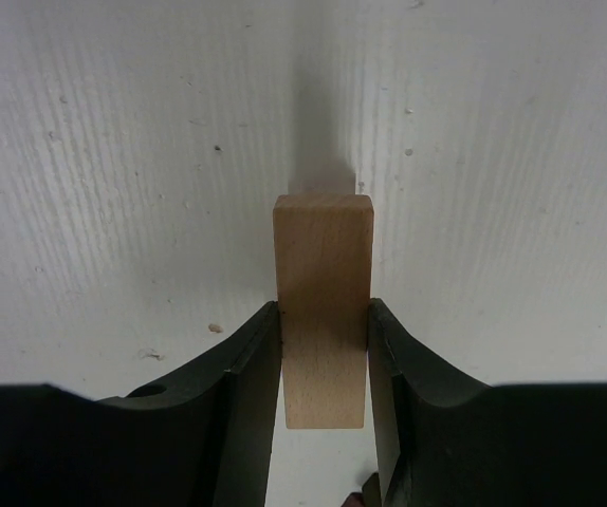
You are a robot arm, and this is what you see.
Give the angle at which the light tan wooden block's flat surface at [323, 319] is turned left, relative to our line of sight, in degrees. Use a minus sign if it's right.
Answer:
0
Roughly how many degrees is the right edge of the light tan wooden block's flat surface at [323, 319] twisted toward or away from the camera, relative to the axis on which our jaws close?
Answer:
2 degrees away
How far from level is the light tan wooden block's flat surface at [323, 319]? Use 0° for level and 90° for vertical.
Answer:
9 degrees
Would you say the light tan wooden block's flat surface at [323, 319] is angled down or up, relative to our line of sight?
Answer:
Down
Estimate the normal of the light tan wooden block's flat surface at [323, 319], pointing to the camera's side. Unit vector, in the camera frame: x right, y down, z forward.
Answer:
(-0.05, 0.42, -0.91)
